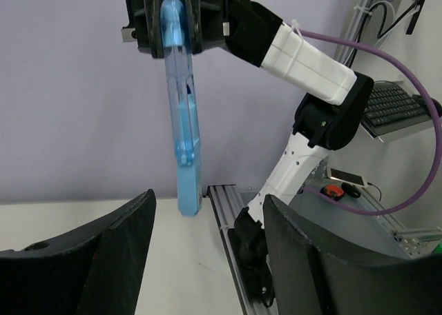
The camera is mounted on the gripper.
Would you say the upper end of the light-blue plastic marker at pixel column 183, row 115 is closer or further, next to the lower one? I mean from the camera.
Closer.
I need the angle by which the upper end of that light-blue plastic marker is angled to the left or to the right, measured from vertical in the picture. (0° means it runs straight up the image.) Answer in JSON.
{"direction": "left", "degrees": 6}
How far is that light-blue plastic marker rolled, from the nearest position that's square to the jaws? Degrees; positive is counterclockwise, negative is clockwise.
4
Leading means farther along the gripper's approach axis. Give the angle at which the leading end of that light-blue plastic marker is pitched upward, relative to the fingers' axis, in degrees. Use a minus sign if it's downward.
61
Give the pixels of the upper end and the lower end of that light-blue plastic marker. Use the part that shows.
column 172, row 0 and column 194, row 215
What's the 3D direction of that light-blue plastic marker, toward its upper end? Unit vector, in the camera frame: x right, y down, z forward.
(-0.05, -0.94, -0.32)
